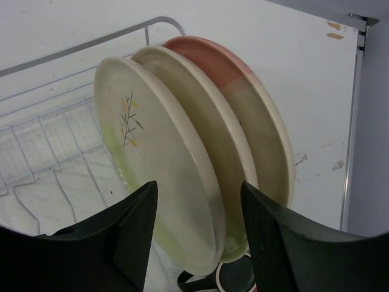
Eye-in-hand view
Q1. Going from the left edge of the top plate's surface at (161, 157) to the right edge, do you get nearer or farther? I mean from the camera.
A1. Nearer

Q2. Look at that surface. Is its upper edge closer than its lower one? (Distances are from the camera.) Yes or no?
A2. Yes

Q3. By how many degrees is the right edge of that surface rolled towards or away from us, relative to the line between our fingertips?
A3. 51 deg towards us

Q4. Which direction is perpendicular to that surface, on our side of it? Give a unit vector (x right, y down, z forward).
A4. x=-0.79, y=0.37, z=-0.49

